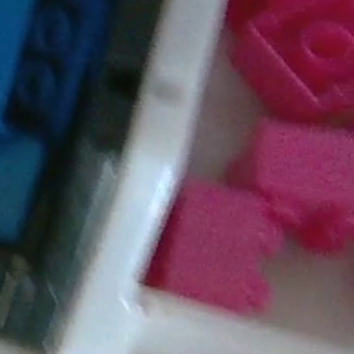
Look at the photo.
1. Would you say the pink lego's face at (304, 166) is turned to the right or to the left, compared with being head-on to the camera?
Right.
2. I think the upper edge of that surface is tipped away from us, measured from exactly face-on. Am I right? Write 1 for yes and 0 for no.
1
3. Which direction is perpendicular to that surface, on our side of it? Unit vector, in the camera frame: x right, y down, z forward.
x=0.21, y=-0.37, z=-0.91
